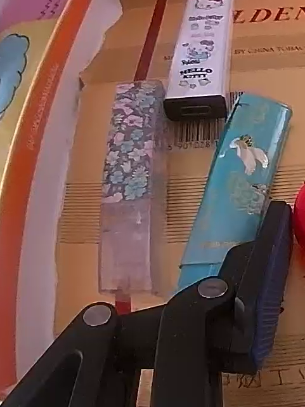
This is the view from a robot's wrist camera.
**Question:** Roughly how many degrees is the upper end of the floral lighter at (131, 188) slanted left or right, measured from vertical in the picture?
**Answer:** Right by 5 degrees.

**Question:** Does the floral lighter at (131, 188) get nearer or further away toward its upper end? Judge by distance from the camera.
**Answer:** Further away.

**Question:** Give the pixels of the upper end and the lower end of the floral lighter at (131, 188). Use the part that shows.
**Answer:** (146, 78) and (128, 297)

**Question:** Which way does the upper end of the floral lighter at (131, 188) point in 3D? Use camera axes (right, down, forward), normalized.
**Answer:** [0.07, -0.94, 0.34]

